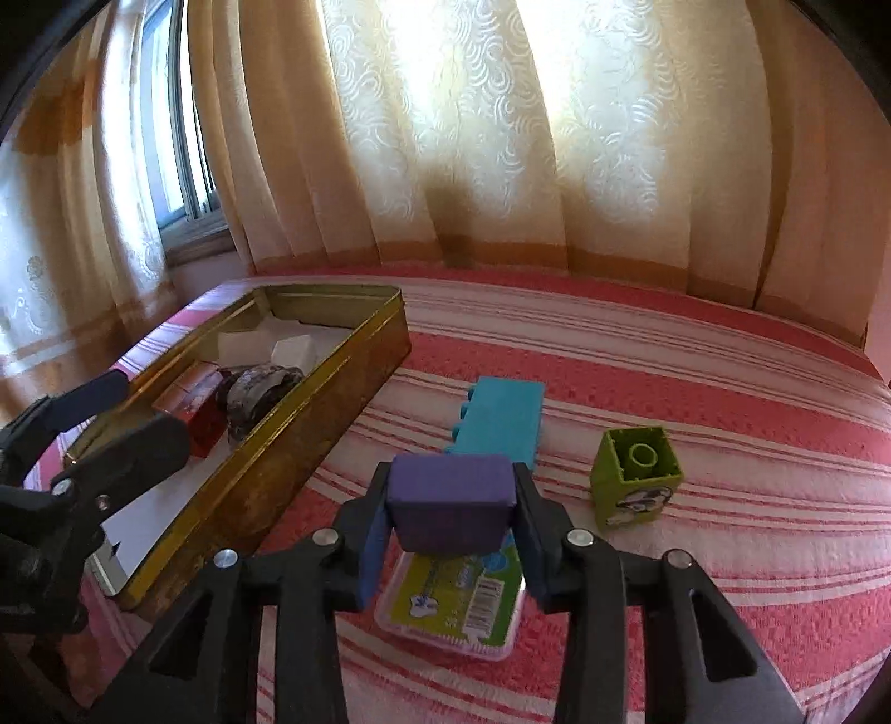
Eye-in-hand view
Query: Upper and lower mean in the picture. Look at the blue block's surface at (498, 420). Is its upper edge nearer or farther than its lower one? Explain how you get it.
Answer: Normal (right, down, forward): [-0.11, -0.81, -0.58]
Result: Farther.
